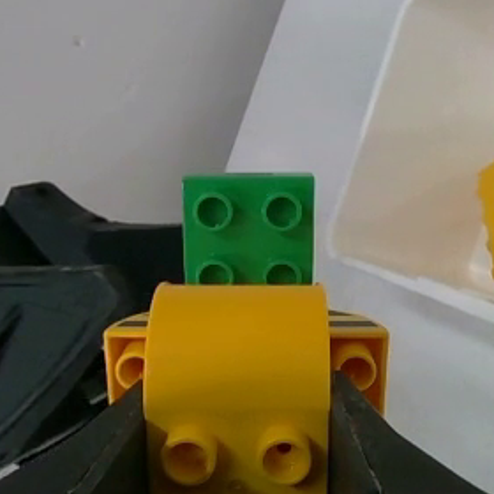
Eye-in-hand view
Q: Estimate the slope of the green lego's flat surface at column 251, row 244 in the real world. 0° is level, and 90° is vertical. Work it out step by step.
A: Normal (right, down, forward): [-0.20, -0.20, -0.96]
Up: [-0.86, -0.24, -0.45]
Result: 49 degrees
